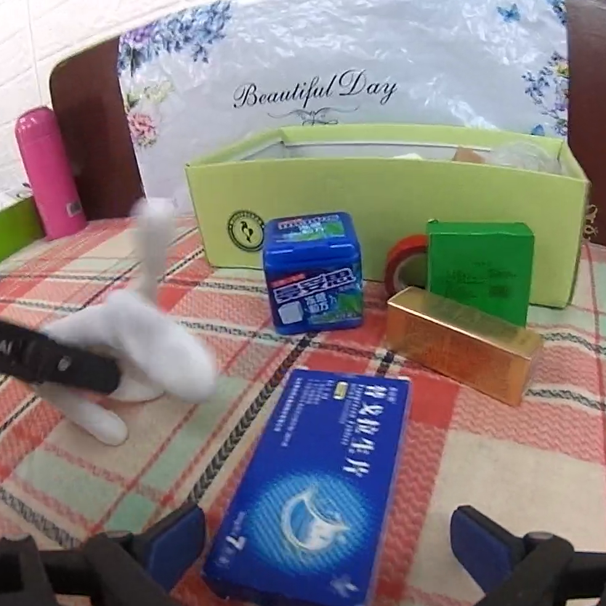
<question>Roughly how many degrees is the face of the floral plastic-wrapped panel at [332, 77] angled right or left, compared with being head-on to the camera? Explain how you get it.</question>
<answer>Normal (right, down, forward): (-0.40, 0.45, -0.80)
Result: Left by 20 deg</answer>
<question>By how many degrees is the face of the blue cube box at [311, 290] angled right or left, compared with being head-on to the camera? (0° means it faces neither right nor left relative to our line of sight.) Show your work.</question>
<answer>Normal (right, down, forward): (0.00, 0.49, -0.87)
Result: Right by 1 deg</answer>
